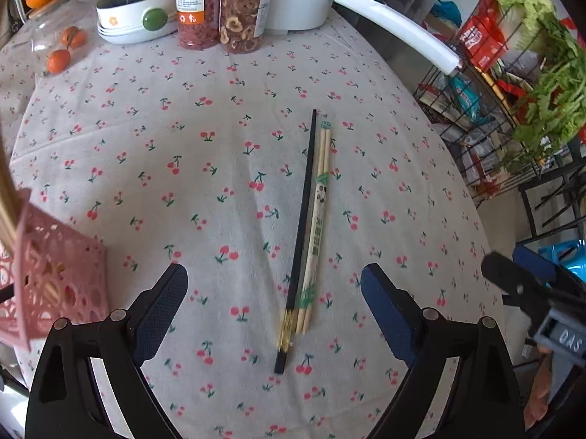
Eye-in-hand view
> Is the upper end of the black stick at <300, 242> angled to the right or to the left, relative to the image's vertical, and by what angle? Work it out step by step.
Ends: upper <315, 109>; lower <278, 374>
Result: to the right by 8 degrees
